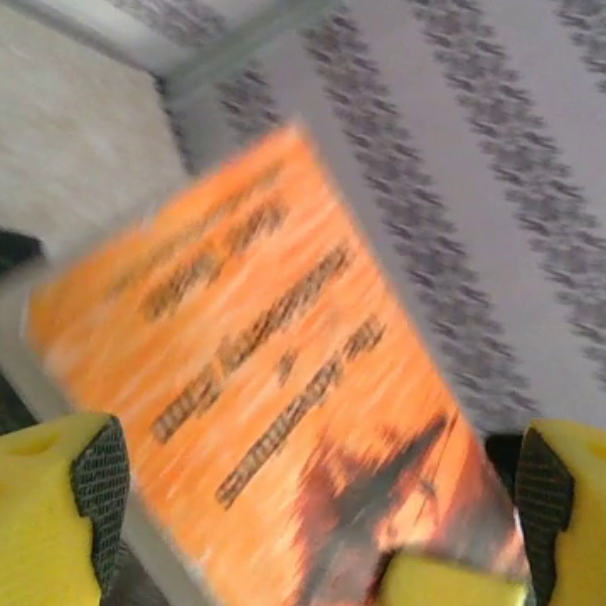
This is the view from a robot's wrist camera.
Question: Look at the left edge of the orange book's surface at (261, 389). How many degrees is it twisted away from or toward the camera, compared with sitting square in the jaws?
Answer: 42 degrees toward the camera.

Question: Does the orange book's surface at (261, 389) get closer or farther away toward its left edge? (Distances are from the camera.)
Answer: Closer.

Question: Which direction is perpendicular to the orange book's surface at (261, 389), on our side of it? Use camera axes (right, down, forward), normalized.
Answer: (0.65, -0.16, -0.74)

